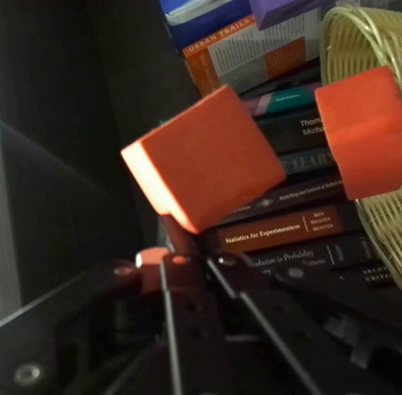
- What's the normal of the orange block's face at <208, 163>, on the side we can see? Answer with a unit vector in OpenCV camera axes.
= [0.23, -0.08, -0.97]
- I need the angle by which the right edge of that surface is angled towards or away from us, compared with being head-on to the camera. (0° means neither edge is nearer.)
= 15 deg away
